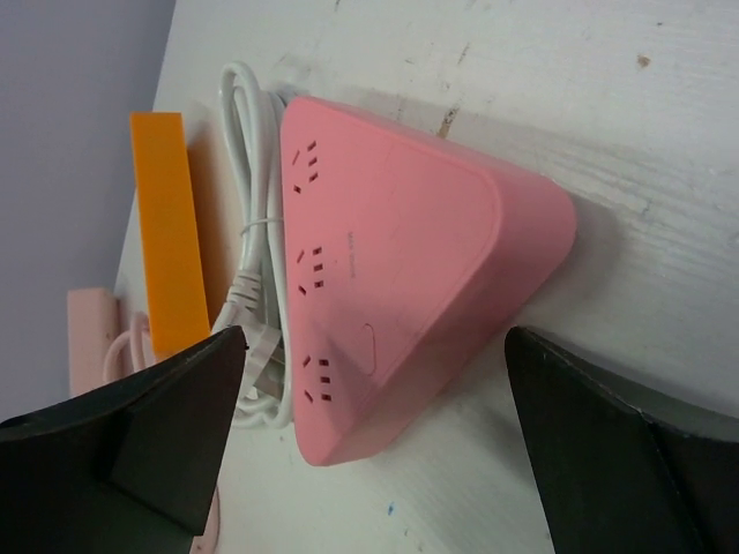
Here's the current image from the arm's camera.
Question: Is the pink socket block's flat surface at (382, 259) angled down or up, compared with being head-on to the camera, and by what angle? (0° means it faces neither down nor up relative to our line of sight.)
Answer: 4 degrees up

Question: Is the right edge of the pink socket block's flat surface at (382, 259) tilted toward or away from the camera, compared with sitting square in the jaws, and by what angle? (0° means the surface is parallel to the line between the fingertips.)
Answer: 54 degrees toward the camera

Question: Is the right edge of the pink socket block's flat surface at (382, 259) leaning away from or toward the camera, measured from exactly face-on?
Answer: Toward the camera

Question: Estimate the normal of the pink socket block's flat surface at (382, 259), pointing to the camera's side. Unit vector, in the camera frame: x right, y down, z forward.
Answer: [-0.82, -0.02, -0.57]

